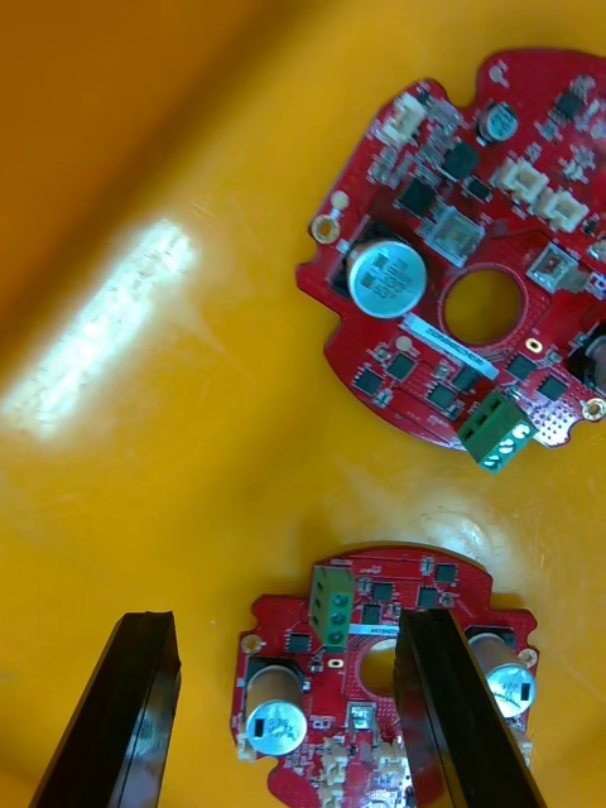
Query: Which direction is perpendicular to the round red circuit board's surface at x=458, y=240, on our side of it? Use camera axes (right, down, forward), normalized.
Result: x=-0.02, y=0.41, z=-0.91
